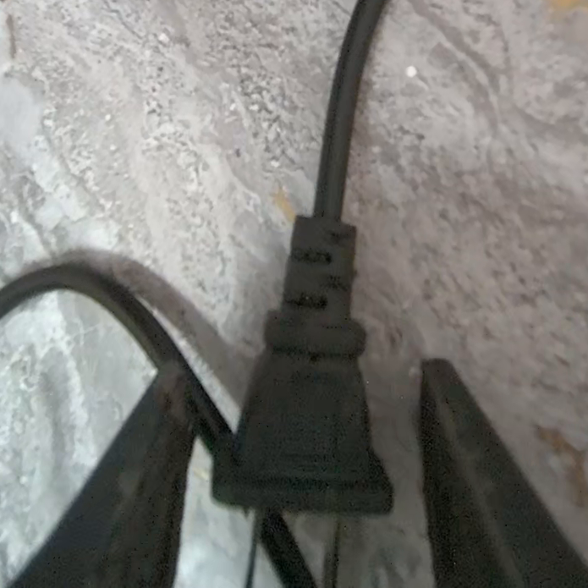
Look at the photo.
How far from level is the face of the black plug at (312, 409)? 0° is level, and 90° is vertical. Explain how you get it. Normal (right, down, forward): [0.02, -0.16, -0.99]
Up: [-0.36, 0.19, -0.92]
Result: 30°
